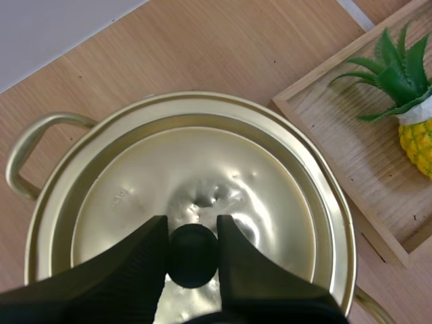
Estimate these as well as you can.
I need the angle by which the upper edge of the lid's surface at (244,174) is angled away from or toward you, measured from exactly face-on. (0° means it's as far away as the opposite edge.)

away by 5 deg

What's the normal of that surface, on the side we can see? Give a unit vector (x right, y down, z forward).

(-0.01, -0.13, -0.99)

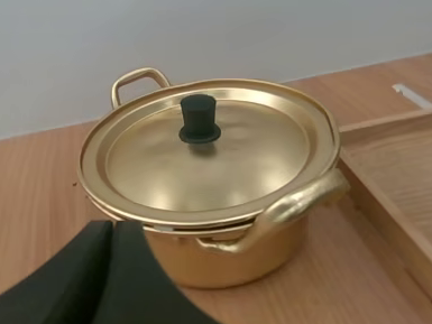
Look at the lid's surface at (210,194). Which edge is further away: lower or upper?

upper

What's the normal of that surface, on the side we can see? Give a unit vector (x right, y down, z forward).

(-0.12, -0.81, -0.58)

